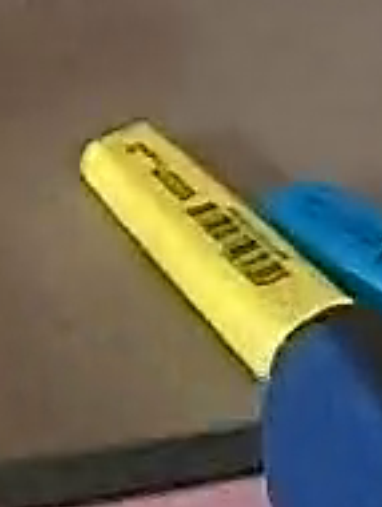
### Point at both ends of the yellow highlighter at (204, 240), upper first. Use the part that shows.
(102, 131) and (305, 350)

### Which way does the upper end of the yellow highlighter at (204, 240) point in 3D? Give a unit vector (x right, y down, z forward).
[-0.56, -0.61, 0.56]

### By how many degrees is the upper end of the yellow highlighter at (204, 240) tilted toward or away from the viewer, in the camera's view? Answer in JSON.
{"direction": "away", "degrees": 35}

